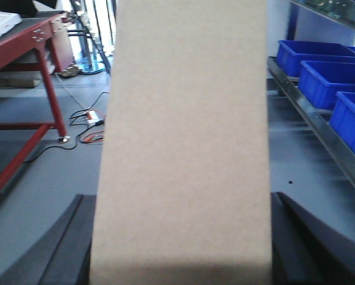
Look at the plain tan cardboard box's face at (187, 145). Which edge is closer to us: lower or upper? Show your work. Normal (right, down, forward): x=0.00, y=-0.24, z=-0.97
Result: Lower
